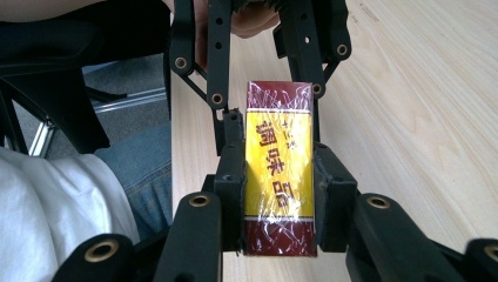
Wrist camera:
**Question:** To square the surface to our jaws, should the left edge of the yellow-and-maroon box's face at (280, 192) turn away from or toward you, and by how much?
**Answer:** Turn it 1° toward me

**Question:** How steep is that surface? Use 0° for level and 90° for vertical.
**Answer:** 21°

